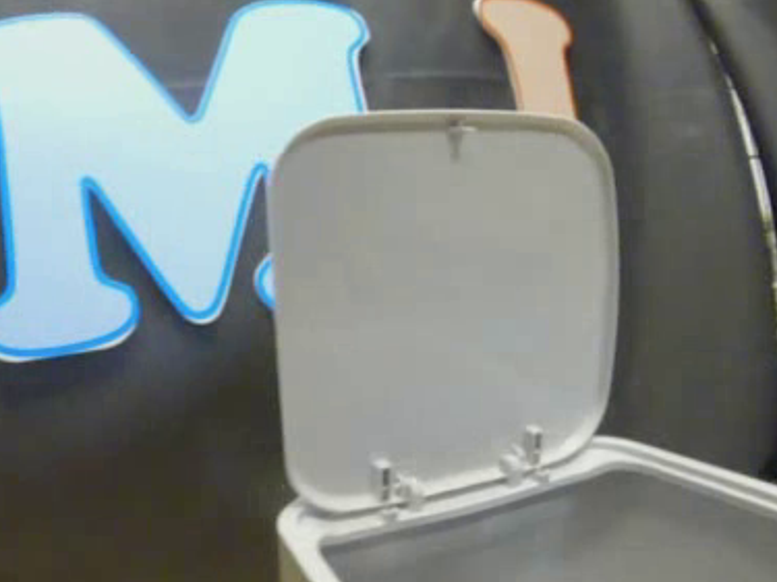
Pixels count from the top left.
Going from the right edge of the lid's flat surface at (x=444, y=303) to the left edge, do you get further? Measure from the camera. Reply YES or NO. NO
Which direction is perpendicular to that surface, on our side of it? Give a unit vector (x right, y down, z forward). (0.46, 0.08, -0.89)
